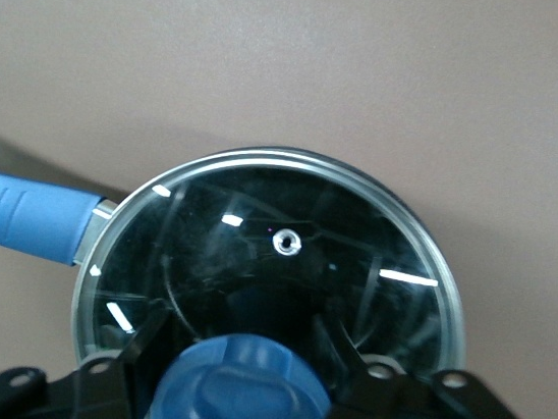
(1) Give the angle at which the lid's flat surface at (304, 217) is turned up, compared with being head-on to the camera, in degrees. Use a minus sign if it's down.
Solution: -10
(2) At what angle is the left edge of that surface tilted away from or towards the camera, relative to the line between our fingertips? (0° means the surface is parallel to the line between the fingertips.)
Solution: 5° away from the camera.
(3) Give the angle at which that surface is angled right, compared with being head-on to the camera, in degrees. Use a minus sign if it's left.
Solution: 0
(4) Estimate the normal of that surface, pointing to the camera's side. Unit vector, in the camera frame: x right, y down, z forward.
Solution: [-0.06, 0.15, -0.99]
